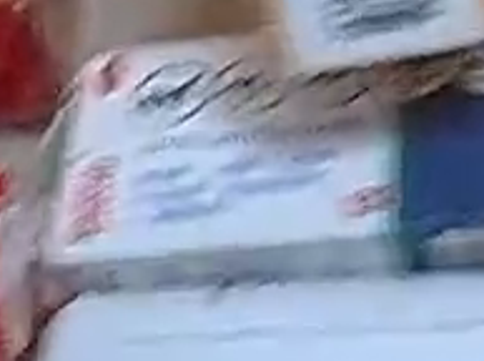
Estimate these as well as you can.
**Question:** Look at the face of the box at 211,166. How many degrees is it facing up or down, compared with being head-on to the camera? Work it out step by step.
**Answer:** Normal (right, down, forward): x=-0.23, y=-0.67, z=-0.70
Result: Up by 45°

